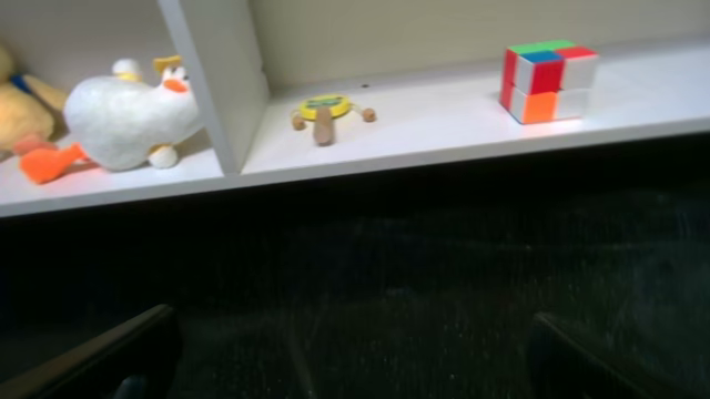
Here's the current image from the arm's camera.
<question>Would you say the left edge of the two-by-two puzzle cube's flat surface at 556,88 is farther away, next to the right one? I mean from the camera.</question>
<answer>no</answer>
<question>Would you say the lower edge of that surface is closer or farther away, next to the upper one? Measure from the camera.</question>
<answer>farther away</answer>
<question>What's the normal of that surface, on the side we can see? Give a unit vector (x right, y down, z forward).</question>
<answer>(0.07, 0.59, -0.80)</answer>
